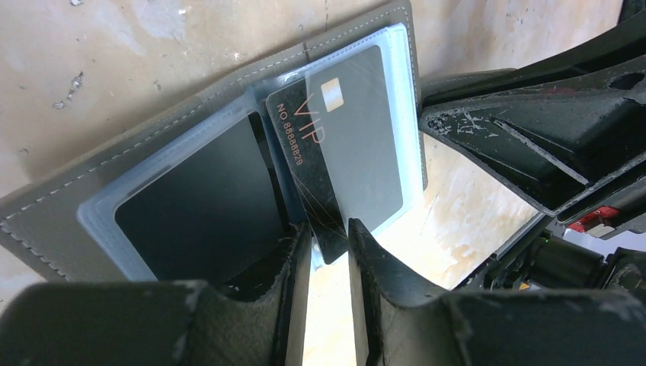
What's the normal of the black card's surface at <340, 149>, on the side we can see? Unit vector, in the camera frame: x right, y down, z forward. (0.60, 0.31, -0.74)
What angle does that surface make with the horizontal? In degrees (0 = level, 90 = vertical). 2 deg
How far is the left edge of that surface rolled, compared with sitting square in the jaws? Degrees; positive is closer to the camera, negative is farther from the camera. 38
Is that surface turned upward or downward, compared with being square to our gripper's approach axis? upward
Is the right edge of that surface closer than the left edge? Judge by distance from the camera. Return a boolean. false
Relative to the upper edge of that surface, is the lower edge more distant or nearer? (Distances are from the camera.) more distant
